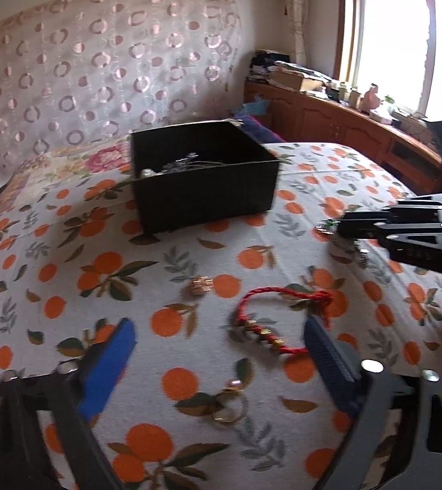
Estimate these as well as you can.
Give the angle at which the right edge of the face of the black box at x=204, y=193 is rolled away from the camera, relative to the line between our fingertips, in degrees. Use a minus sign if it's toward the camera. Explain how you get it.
Normal (right, down, forward): x=0.32, y=0.70, z=-0.63
Line between the fingertips: x=1.00, y=0.01, z=0.02
Result: 18
